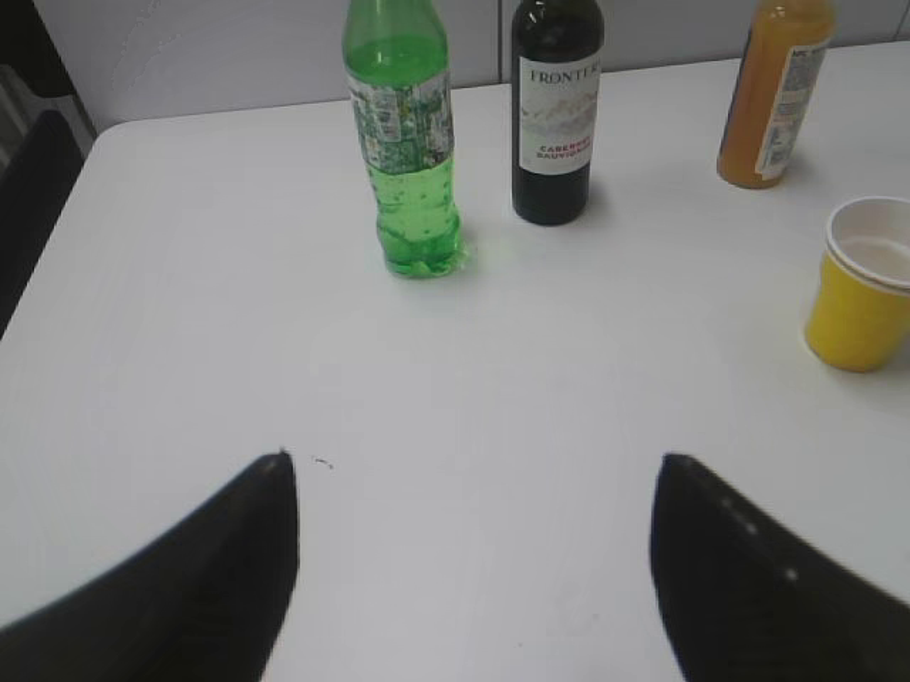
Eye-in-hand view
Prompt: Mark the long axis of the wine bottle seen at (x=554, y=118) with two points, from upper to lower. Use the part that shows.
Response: (x=562, y=0) and (x=546, y=225)

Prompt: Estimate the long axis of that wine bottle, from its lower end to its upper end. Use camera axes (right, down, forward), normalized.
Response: [-0.05, -0.60, -0.80]

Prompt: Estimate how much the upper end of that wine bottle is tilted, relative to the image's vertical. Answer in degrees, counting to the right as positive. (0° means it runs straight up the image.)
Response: 4

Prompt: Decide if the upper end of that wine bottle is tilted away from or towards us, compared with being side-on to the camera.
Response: Towards us.

